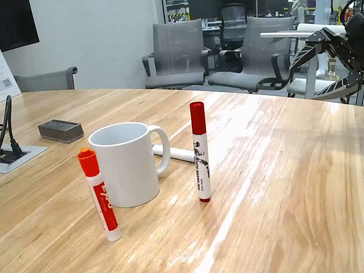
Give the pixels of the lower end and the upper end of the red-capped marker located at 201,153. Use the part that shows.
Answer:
205,202 and 195,101
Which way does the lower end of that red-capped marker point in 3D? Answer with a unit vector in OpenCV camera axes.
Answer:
x=0.13, y=0.93, z=0.35
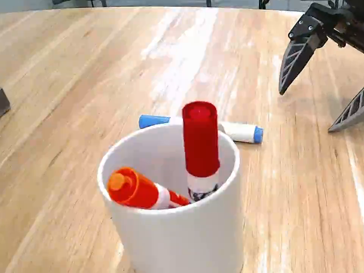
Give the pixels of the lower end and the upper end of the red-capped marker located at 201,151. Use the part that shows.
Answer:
205,201 and 198,101
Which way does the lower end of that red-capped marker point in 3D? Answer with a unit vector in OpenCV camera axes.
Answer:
x=0.08, y=0.68, z=0.73
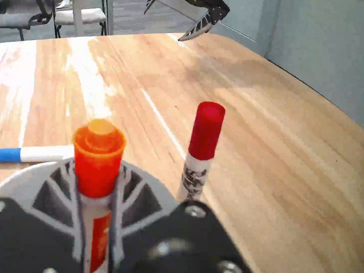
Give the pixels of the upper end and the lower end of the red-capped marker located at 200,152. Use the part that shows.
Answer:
212,101 and 186,204
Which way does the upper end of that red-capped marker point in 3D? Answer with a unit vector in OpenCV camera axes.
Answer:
x=0.16, y=-0.79, z=-0.60
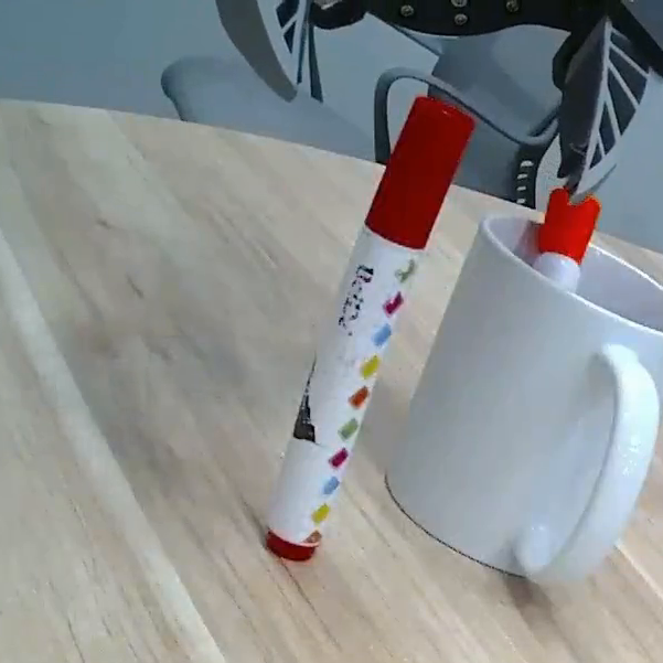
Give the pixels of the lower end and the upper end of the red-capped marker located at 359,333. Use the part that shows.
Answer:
287,559 and 450,102
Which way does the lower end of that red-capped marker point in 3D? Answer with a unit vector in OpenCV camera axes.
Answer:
x=-0.33, y=0.91, z=0.25
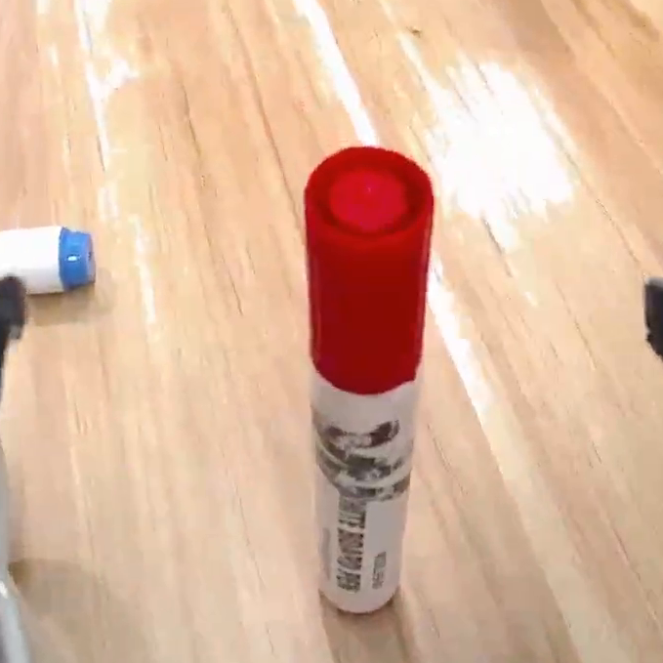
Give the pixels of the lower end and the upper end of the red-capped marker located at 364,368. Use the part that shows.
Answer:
356,612 and 370,146
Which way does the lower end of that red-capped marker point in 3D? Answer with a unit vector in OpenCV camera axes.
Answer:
x=0.00, y=0.59, z=0.81
